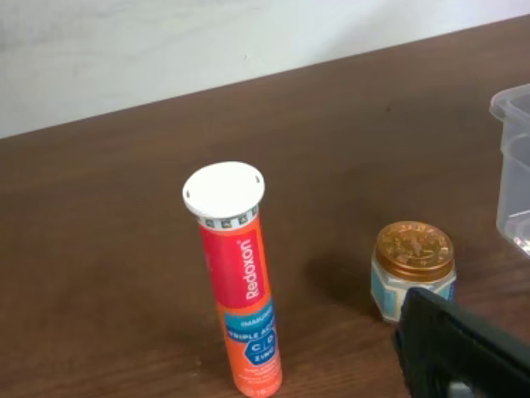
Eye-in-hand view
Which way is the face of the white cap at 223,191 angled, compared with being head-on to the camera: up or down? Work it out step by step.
Normal (right, down, forward): x=-0.09, y=-0.73, z=-0.68
Result: Up
